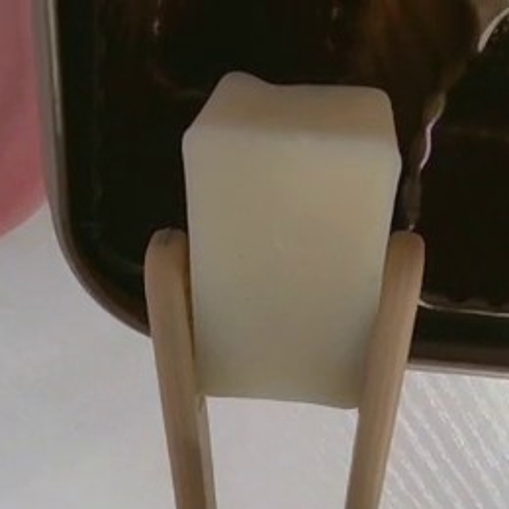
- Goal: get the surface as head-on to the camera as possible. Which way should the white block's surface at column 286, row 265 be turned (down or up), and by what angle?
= turn it 26 deg up
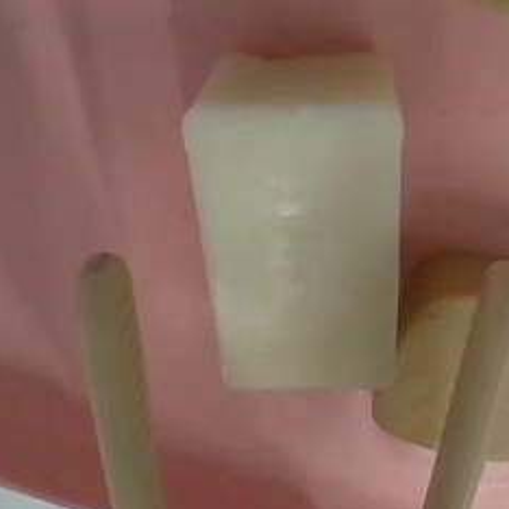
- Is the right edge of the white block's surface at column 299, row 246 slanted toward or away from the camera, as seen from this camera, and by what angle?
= 1 deg toward
